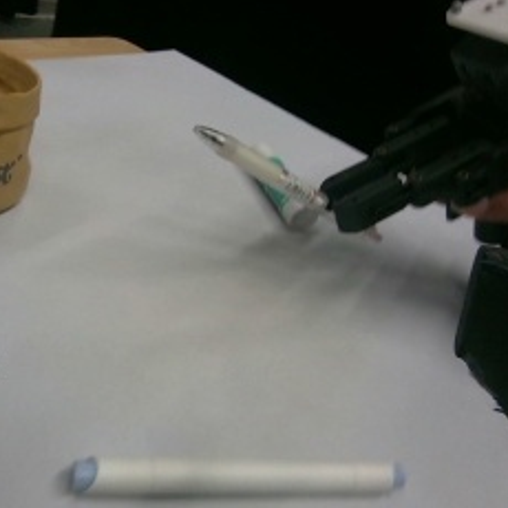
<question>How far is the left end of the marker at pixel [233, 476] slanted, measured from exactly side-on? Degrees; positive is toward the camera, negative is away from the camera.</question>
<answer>29</answer>
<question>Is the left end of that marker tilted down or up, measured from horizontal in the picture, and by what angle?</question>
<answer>up by 1°</answer>
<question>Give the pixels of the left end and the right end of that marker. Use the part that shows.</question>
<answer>[73, 471] and [405, 480]</answer>
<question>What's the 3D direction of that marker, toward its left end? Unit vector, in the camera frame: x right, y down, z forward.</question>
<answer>(-0.88, -0.16, -0.45)</answer>
